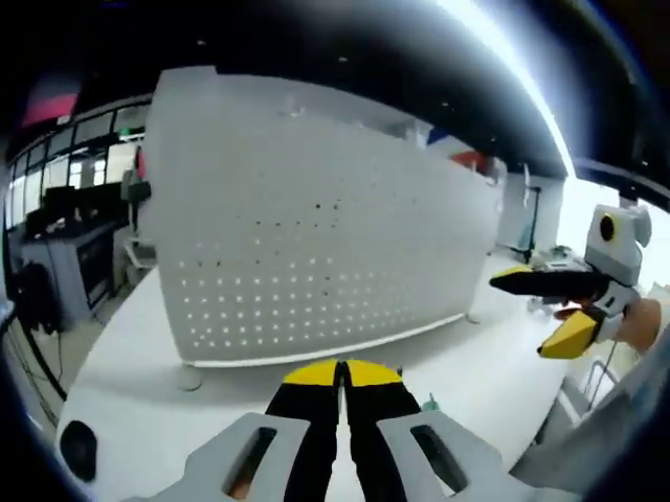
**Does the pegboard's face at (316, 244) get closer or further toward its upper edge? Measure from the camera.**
closer

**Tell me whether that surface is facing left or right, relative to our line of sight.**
right

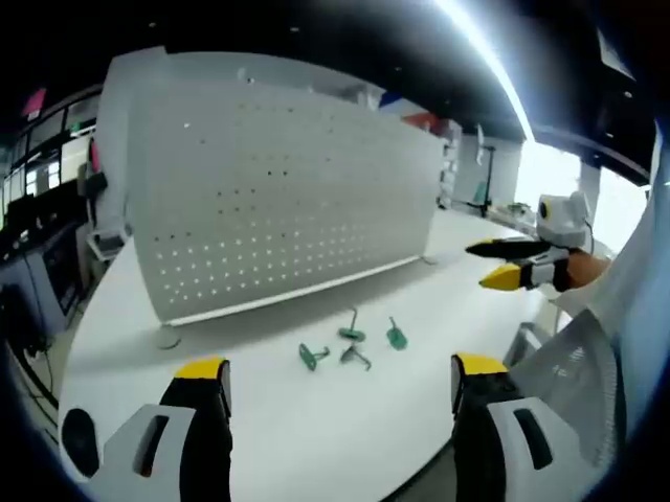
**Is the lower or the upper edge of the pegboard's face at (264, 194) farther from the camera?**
the lower edge

